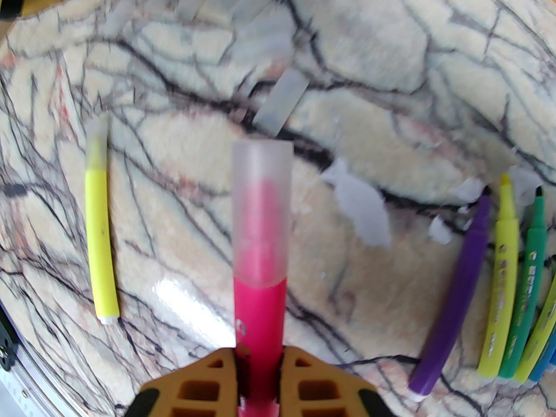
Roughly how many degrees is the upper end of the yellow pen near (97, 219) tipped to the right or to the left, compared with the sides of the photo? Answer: 3° to the left.
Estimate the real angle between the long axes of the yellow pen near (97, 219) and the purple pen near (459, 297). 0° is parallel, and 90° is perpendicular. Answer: 28°.
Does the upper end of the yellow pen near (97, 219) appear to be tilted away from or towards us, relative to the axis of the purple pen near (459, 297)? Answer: Away from us.
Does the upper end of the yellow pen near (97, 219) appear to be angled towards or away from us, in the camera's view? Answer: Away from us.
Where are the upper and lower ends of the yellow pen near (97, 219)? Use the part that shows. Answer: (98, 113) and (110, 324)
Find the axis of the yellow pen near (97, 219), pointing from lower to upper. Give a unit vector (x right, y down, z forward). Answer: [-0.15, -0.98, 0.13]
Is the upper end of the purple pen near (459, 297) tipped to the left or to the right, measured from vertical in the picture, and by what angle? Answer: 20° to the right.
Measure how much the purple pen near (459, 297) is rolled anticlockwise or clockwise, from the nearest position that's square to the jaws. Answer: 23° clockwise.
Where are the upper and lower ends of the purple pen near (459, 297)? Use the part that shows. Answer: (487, 186) and (411, 400)
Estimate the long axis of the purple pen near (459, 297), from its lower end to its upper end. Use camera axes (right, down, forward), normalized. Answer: [0.32, -0.95, 0.05]
